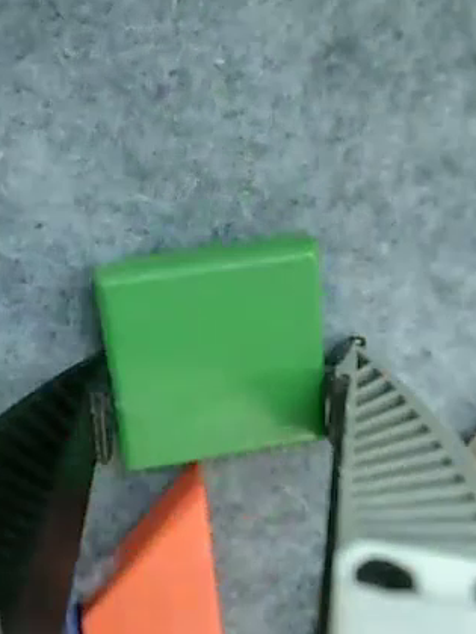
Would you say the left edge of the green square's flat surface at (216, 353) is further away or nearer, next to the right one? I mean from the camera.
nearer
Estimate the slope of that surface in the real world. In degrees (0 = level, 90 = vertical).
4 degrees
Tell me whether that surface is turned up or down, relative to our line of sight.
down
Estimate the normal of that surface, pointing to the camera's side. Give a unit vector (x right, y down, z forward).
(0.18, 0.39, -0.90)
